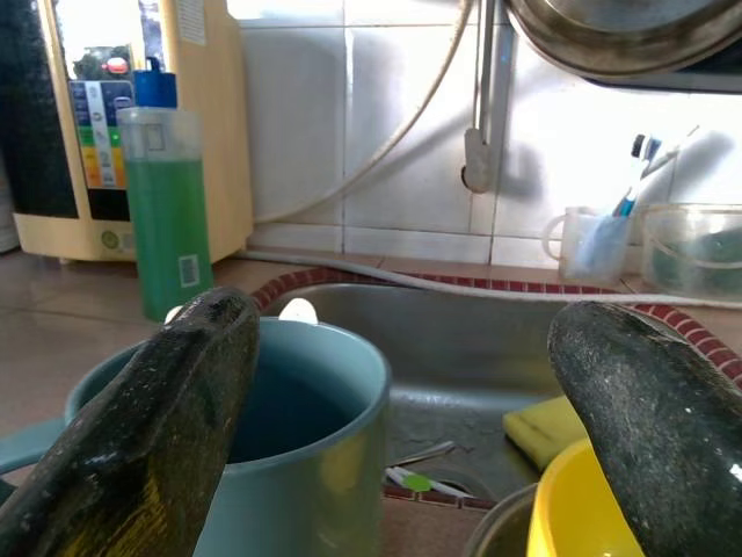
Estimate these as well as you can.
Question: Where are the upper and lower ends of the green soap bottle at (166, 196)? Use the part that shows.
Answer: (150, 61) and (182, 318)

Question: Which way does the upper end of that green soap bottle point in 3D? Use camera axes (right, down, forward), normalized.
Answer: [-0.02, -0.97, -0.25]

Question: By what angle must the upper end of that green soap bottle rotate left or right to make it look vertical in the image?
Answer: turn it right by 7°

